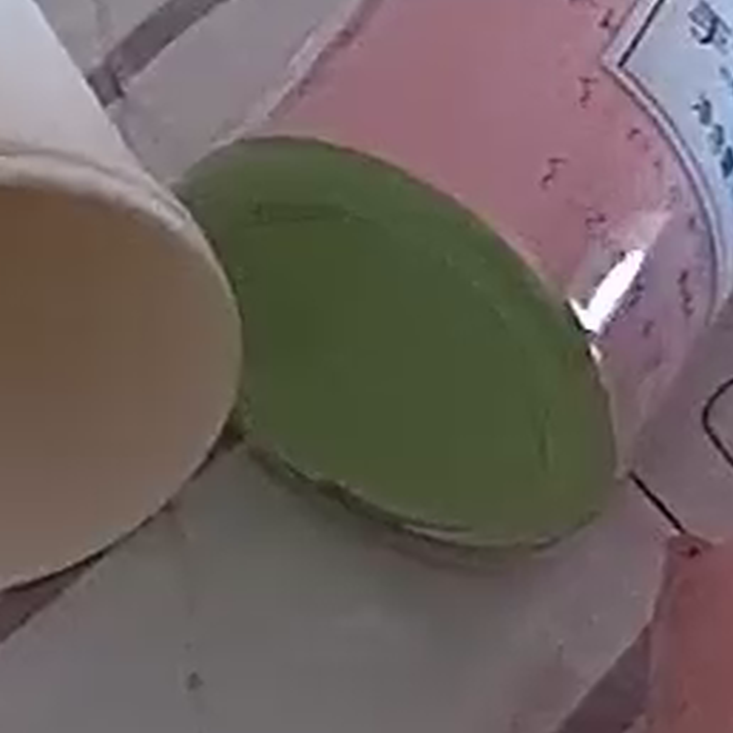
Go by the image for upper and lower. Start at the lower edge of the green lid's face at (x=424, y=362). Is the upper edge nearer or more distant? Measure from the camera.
nearer
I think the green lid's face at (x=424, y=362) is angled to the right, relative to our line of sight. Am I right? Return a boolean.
false
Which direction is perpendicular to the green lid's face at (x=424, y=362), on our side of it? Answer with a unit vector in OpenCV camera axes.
(-0.42, 0.67, -0.62)
